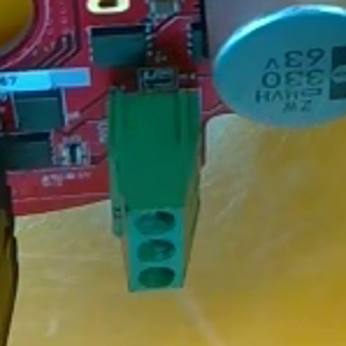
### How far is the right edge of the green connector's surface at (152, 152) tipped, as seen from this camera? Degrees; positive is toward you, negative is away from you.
2

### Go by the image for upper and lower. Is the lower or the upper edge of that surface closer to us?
lower

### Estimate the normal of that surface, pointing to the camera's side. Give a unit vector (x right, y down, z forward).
x=-0.02, y=-0.46, z=-0.89

